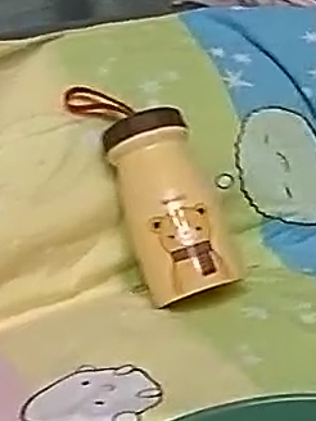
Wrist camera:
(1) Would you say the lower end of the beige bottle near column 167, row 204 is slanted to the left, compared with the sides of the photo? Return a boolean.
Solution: False
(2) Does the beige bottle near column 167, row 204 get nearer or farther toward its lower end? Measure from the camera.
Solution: Nearer
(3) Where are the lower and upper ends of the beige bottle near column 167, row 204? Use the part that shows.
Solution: column 197, row 299 and column 135, row 110
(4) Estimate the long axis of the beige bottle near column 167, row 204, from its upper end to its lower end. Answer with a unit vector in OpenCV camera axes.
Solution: x=0.29, y=0.92, z=-0.27
